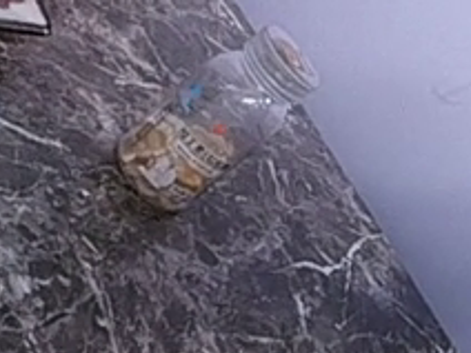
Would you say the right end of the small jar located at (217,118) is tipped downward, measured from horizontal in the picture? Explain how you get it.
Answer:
Ends: right (302,51); left (136,190)
Result: No.
